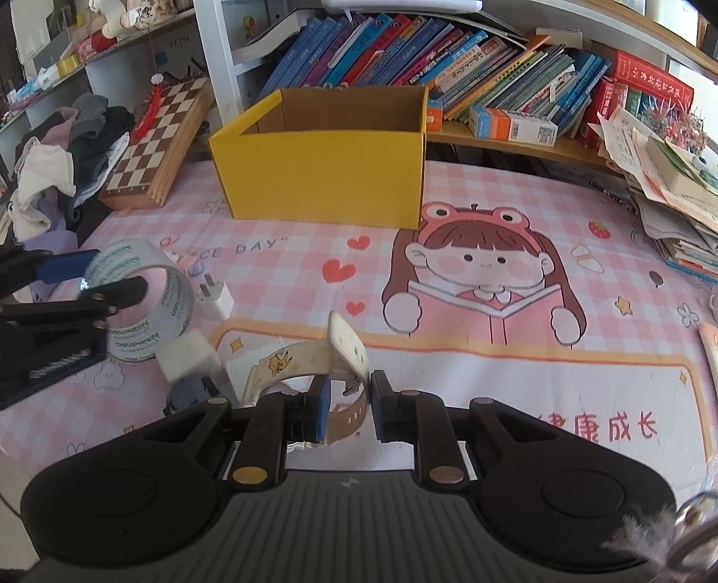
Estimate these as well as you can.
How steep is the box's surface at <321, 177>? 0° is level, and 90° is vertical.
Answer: 88 degrees
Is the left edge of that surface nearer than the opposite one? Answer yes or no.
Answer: no
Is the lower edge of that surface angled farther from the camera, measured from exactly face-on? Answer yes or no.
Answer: yes
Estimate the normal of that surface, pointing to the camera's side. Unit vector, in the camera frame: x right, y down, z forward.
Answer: [-0.19, 0.76, -0.62]
